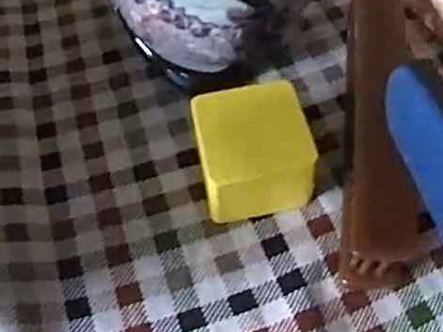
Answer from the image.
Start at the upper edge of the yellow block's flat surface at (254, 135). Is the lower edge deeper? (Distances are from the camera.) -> No
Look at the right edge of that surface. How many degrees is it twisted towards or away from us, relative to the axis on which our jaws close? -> 6° towards us
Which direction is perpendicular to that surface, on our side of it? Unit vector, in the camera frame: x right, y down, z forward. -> (-0.03, -0.48, -0.87)
